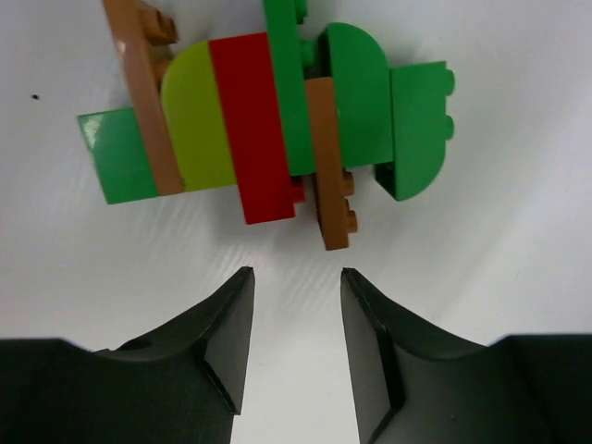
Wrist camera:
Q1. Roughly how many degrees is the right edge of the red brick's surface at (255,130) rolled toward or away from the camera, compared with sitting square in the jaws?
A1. 4 deg away

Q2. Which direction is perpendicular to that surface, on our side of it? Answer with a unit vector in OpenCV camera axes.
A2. (0.06, 0.34, -0.94)

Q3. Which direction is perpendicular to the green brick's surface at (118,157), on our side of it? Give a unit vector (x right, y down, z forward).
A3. (0.04, 0.32, -0.95)

